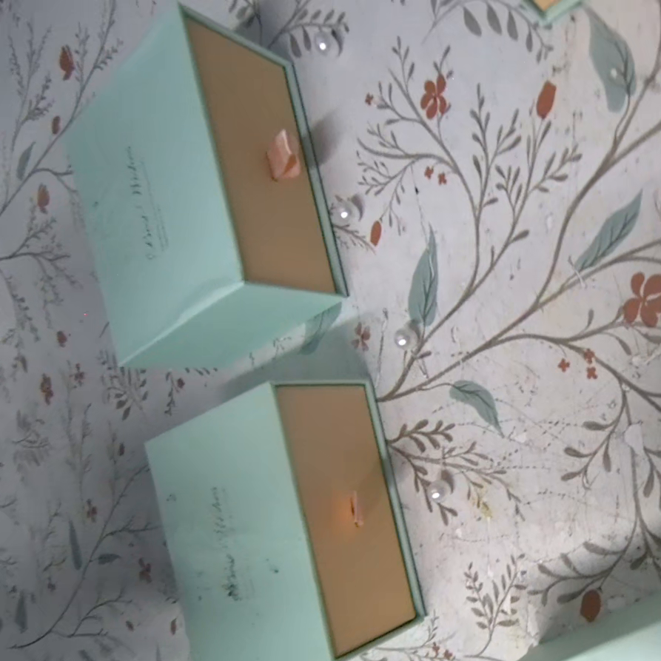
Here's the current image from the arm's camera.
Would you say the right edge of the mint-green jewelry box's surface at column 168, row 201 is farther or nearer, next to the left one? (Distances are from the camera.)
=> Nearer
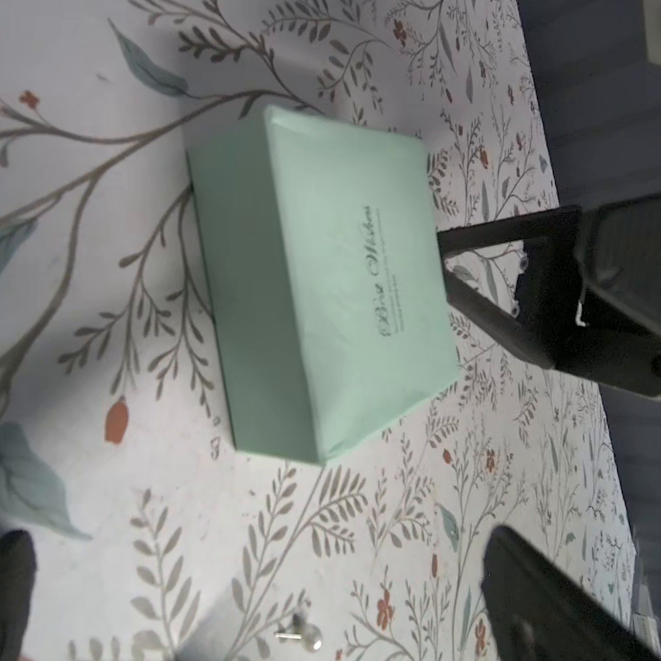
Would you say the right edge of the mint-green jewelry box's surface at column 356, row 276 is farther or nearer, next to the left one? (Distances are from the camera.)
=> Farther
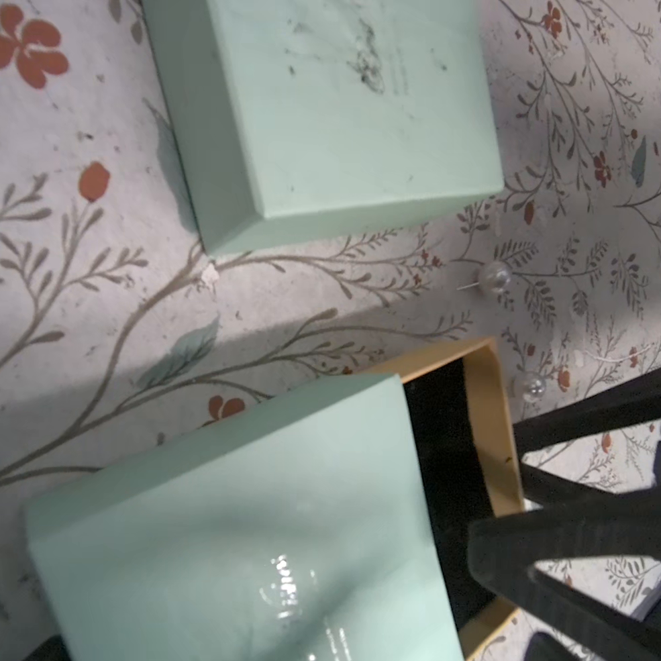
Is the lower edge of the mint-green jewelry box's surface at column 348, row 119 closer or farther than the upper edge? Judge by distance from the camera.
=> Closer
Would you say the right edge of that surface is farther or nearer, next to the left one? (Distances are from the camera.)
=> Farther
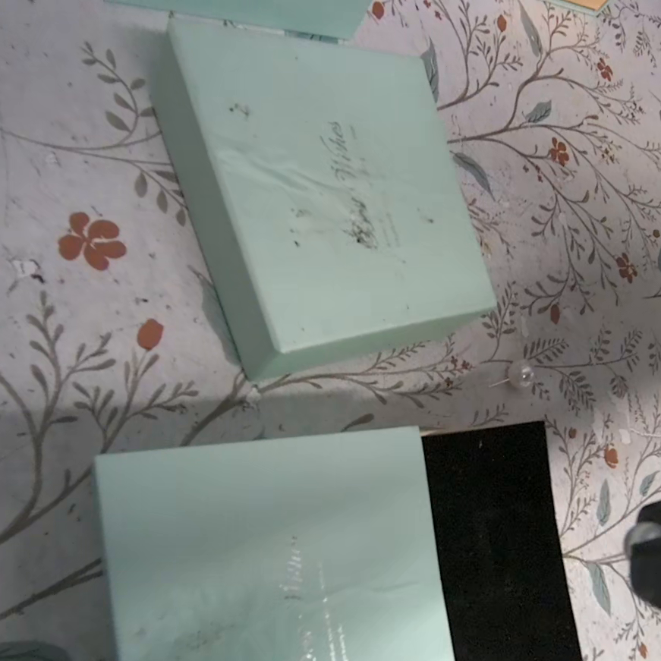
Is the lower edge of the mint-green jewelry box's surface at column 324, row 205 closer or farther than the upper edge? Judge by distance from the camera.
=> Closer
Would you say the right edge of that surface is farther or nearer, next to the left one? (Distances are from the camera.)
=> Farther
